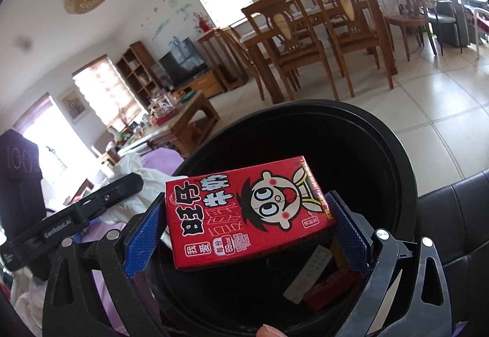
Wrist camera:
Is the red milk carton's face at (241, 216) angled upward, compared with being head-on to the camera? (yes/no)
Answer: Yes.
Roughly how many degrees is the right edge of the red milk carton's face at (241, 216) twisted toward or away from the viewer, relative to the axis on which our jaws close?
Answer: Away from the viewer by 1 degree.
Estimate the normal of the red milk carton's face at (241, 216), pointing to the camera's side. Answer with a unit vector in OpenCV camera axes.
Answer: x=0.03, y=-0.54, z=-0.84
